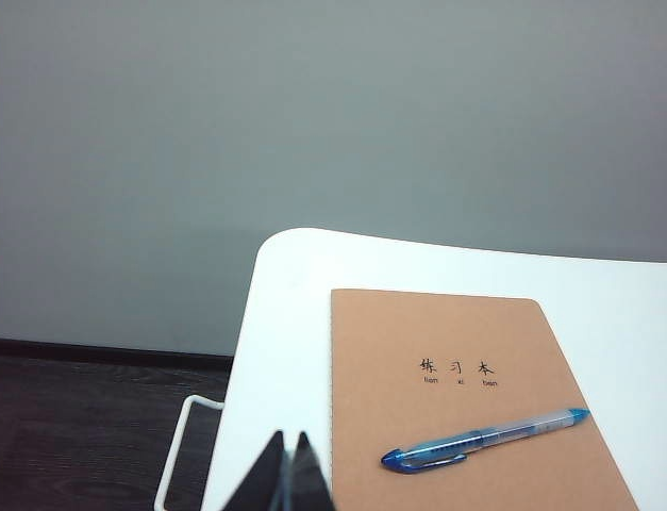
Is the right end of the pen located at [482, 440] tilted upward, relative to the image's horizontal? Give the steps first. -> Ends: right [588, 411]; left [383, 467]
Result: Yes
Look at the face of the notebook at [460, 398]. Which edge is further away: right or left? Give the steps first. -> Normal (right, down, forward): (0.08, -0.79, -0.60)
Result: Right
